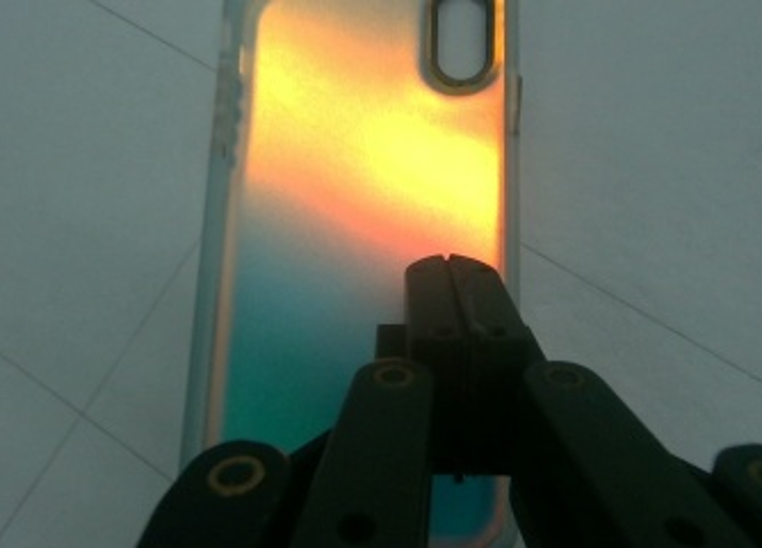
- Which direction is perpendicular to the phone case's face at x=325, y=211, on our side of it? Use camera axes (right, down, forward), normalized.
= x=-0.12, y=-0.14, z=-0.98
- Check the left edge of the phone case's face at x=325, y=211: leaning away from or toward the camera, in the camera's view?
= Away from the camera.
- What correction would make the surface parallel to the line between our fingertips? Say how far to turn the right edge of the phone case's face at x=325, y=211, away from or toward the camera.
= Turn it away from the camera by 5 degrees.
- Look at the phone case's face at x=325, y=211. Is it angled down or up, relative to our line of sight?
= Up.
